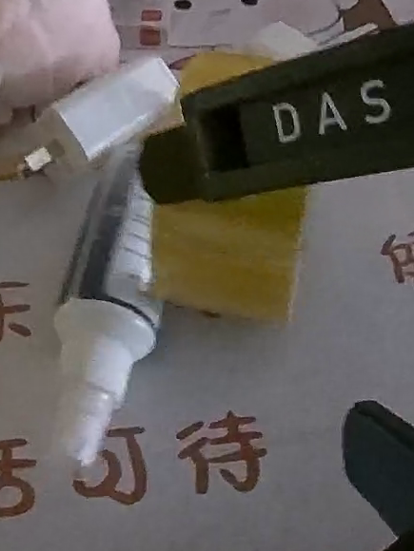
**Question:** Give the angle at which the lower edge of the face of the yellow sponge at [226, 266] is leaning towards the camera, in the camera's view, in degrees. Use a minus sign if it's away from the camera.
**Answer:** -49

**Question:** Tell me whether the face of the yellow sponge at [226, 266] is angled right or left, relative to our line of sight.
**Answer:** Left

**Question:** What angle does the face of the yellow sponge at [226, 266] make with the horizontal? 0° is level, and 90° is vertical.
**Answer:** 86°

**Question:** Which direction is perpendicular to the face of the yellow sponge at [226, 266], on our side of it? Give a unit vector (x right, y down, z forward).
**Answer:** (-0.19, 0.75, -0.64)

